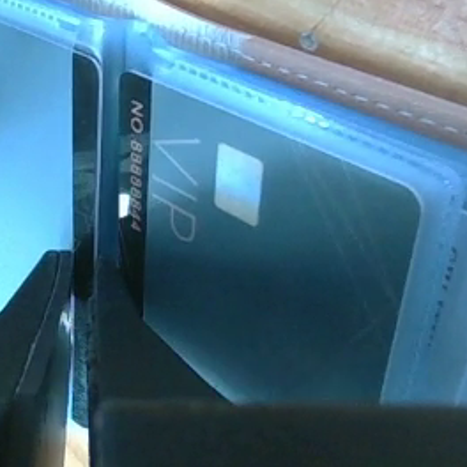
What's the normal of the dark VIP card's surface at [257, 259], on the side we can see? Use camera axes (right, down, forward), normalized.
(-0.59, 0.35, -0.73)
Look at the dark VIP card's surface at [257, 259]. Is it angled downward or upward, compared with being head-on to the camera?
downward
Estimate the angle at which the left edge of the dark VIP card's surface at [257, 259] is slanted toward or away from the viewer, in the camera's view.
away from the viewer by 38°
